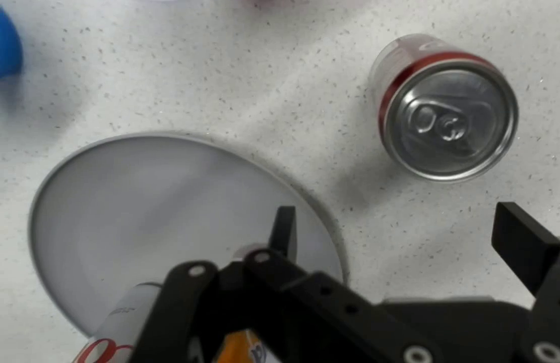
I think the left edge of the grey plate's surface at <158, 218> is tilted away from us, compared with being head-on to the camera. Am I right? Yes.
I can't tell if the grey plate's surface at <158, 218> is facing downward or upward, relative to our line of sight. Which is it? Downward.
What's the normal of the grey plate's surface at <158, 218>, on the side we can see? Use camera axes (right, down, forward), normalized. [-0.17, 0.46, -0.87]
